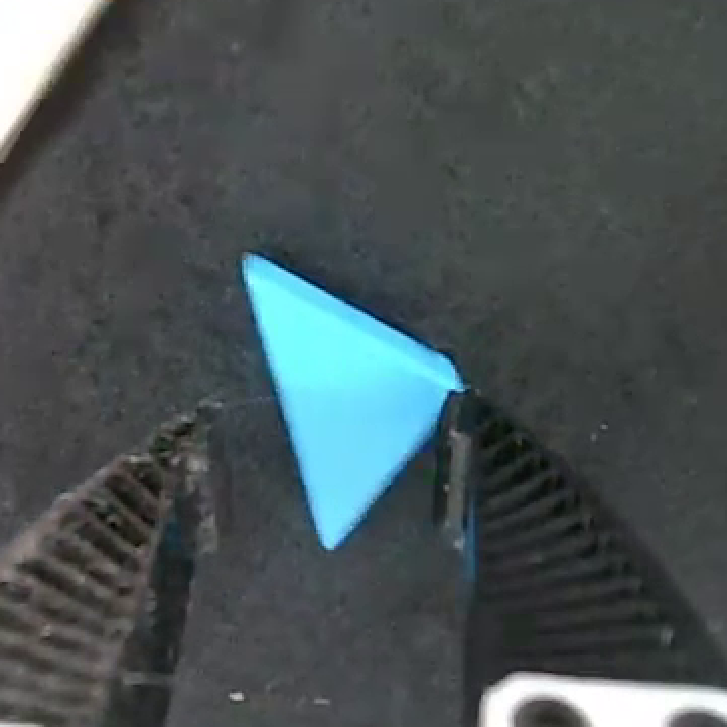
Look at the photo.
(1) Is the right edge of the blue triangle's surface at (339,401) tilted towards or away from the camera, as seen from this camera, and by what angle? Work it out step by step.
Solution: Normal (right, down, forward): [0.08, 0.43, -0.90]
Result: 4° away.
